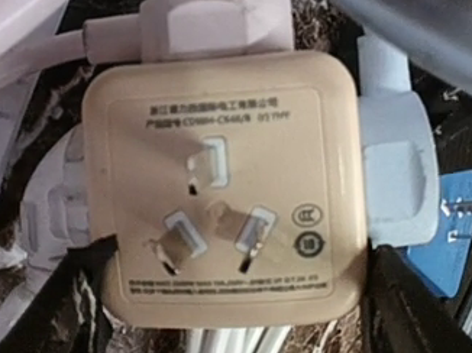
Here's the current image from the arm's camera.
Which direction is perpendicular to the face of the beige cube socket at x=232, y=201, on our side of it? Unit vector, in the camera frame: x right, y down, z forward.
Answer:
[-0.07, 0.08, -0.99]
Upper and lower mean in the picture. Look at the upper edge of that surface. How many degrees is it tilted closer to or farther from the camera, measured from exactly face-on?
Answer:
7 degrees closer to the camera.
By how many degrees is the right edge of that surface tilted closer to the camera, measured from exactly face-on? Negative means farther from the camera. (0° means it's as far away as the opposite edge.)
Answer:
4
